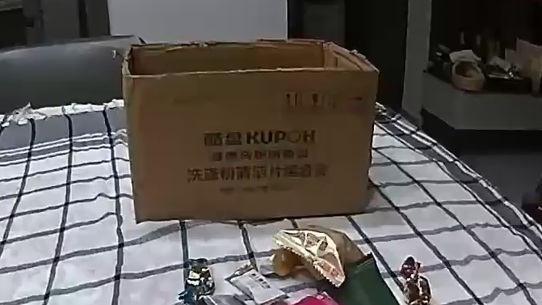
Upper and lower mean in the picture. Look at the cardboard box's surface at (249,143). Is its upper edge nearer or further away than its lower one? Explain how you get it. Normal (right, down, forward): (0.22, 0.40, -0.89)
Result: nearer
